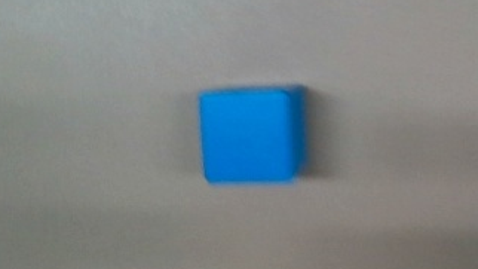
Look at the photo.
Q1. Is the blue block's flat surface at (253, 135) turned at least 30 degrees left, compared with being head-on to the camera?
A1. No.

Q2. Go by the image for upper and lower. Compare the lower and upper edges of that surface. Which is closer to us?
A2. The upper edge.

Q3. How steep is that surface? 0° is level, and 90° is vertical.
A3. 1 degree.

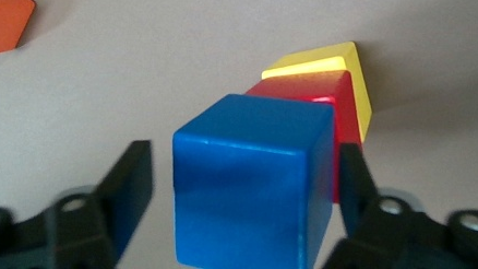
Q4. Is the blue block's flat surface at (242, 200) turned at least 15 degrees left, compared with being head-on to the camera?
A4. Yes.

